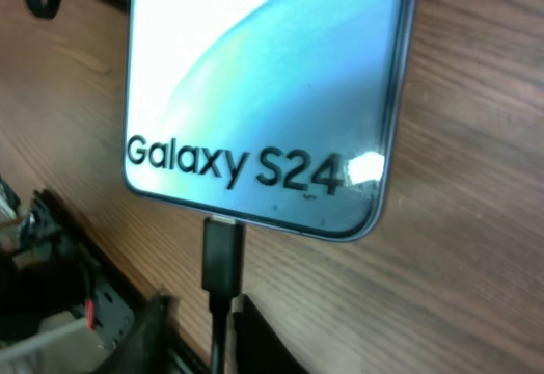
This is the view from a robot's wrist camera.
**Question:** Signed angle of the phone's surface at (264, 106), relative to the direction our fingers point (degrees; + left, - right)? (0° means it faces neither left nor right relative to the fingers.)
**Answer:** 32

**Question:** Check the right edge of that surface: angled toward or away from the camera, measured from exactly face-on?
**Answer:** Toward

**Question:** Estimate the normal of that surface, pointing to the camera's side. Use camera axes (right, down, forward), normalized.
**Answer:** [-0.34, 0.08, -0.94]

